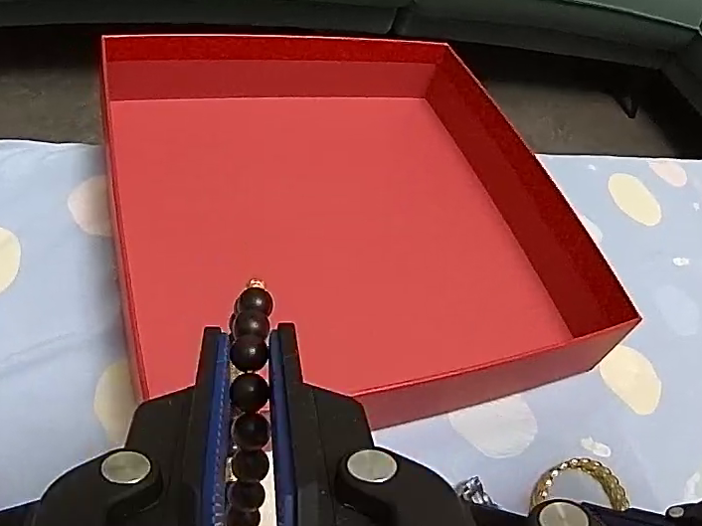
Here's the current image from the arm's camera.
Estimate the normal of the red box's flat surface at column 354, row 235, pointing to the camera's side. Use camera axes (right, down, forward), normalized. [0.28, -0.61, -0.74]
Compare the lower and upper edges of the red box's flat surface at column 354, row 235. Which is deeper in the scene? upper
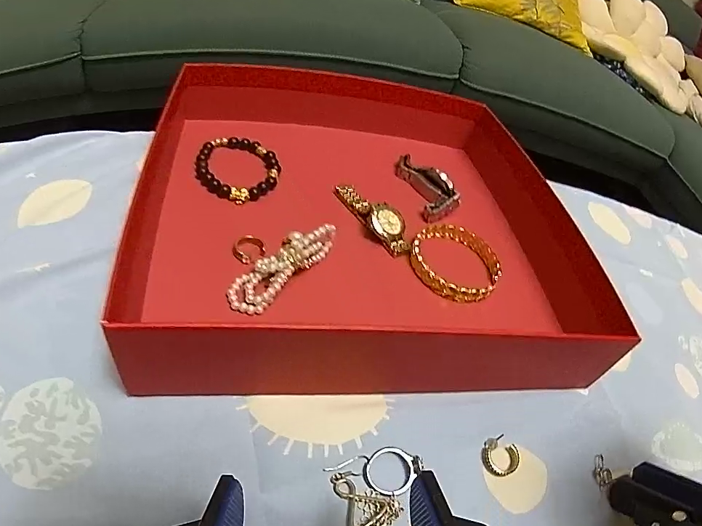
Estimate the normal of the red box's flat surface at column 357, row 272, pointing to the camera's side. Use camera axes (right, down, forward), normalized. [0.23, -0.70, -0.68]
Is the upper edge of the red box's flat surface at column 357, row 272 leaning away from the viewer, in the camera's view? yep
